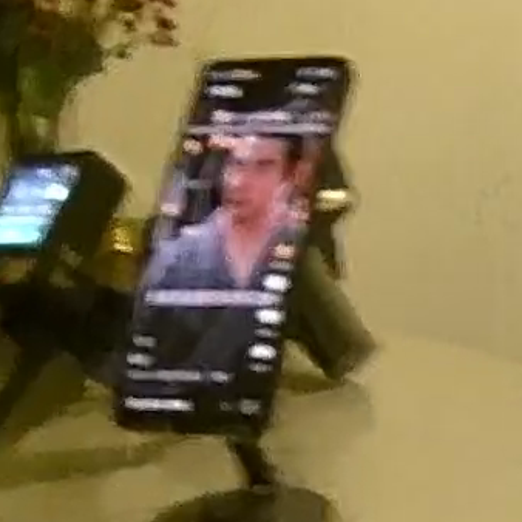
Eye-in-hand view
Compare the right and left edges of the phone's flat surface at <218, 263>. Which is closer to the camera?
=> Right
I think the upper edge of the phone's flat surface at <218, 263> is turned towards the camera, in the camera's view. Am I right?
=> Nope
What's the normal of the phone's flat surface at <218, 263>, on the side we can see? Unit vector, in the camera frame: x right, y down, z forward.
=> (-0.34, -0.32, -0.88)
